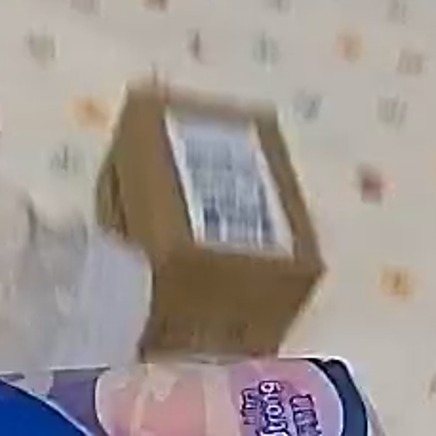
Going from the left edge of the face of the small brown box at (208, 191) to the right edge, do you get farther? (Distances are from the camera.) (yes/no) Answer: yes
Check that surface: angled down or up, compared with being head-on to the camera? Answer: up
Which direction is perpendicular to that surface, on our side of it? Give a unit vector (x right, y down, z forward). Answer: (0.28, -0.69, -0.66)
